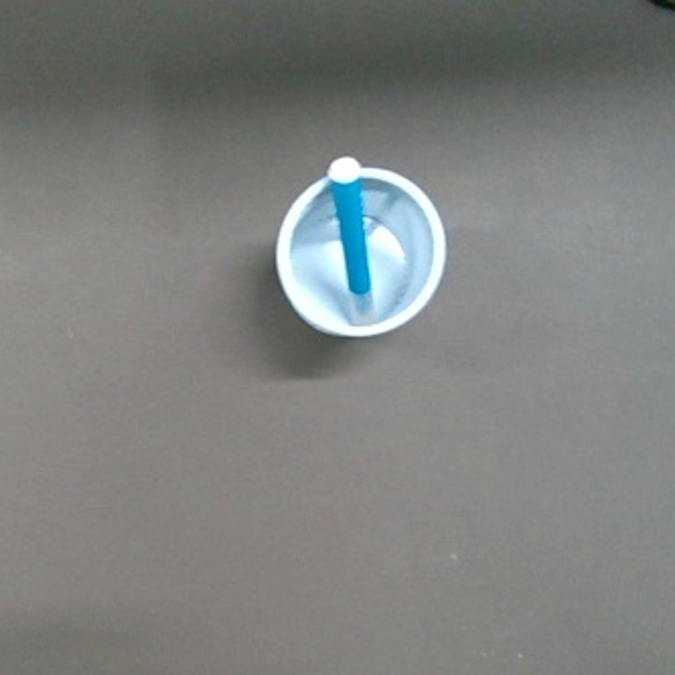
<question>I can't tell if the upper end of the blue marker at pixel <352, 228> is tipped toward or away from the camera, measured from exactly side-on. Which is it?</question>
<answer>Toward</answer>
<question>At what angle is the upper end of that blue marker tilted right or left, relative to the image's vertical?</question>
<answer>Left by 8 deg</answer>
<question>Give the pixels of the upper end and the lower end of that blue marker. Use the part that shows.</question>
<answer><342, 157> and <361, 296></answer>
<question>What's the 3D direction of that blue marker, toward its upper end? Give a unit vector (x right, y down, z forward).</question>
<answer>[-0.12, -0.59, -0.80]</answer>
